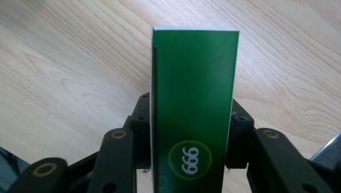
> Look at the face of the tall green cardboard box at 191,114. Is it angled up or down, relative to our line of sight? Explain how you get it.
Normal (right, down, forward): x=0.03, y=0.29, z=-0.96
Result: Down
